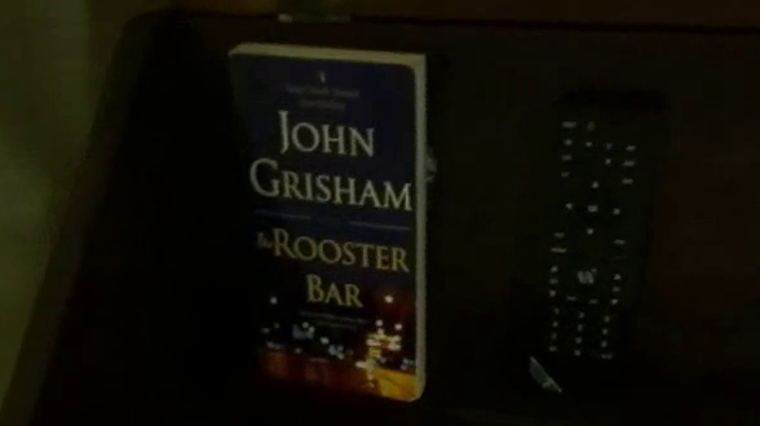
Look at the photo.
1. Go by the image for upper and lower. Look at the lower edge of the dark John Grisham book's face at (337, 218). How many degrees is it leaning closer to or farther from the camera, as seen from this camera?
farther from the camera by 19°
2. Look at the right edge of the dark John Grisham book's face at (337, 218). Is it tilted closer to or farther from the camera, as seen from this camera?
closer to the camera
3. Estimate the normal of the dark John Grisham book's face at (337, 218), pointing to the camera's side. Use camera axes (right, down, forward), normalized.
x=-0.32, y=0.29, z=-0.90
